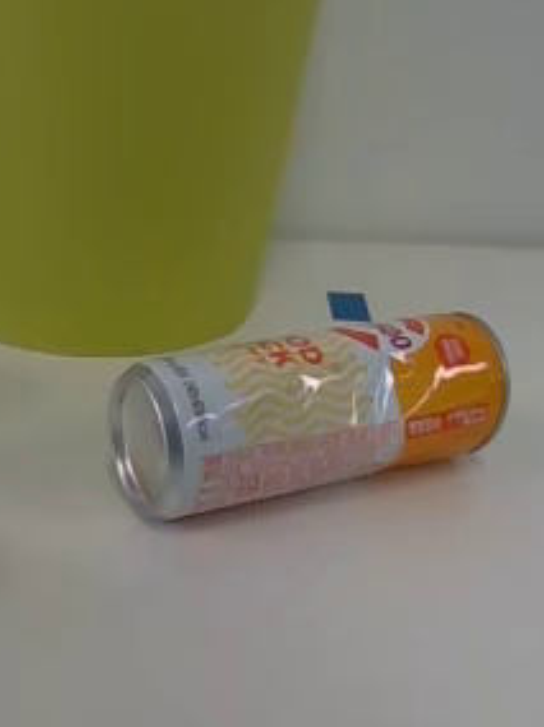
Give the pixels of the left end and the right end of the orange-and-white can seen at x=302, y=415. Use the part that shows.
x=115, y=460 and x=507, y=365
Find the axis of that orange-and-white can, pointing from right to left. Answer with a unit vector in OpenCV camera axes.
[-0.85, 0.17, -0.50]
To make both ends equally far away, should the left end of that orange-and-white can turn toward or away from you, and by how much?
turn it 32 degrees away from me
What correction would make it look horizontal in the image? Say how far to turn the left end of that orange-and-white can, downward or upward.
turn it 14 degrees upward
